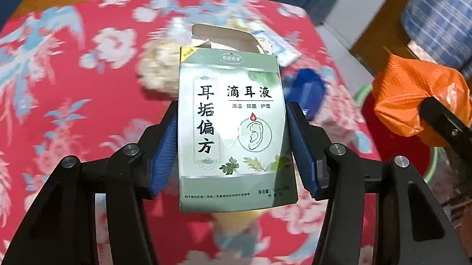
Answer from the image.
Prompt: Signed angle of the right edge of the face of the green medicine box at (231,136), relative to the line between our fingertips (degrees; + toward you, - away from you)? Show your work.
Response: Normal (right, down, forward): [0.25, -0.16, -0.95]
Line between the fingertips: [1.00, 0.00, 0.01]
Result: -14

